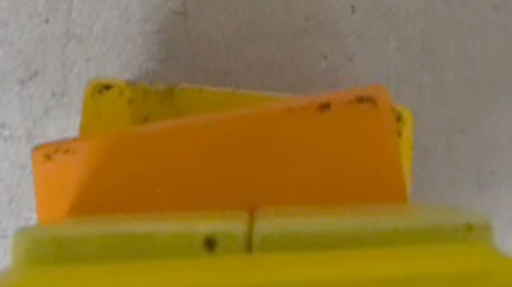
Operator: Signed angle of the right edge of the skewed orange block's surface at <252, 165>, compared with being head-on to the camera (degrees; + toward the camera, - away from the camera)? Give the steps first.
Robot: Normal (right, down, forward): (-0.04, -0.03, -1.00)
Result: 3
